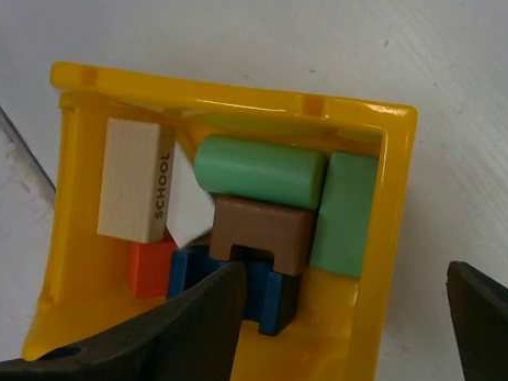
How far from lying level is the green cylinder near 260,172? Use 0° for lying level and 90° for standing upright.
3 deg

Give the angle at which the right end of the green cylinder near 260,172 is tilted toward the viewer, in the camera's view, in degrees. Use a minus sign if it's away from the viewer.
26

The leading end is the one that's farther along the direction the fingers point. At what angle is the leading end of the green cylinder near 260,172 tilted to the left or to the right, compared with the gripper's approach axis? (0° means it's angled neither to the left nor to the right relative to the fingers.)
75 deg left

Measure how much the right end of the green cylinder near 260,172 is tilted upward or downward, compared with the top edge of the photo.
9 deg down

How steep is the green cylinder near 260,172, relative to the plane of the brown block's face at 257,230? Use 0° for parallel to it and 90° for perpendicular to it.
0 deg

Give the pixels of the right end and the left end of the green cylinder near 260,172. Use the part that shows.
323,181 and 194,161

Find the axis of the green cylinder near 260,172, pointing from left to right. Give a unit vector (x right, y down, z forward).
x=0.89, y=0.15, z=-0.43

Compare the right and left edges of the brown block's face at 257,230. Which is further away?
left

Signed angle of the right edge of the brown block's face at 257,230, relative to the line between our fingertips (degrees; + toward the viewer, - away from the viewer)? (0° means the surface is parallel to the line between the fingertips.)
13

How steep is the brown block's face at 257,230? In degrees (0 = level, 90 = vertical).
5 deg

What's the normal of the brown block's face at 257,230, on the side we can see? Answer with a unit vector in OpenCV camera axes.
x=-0.44, y=0.05, z=-0.90

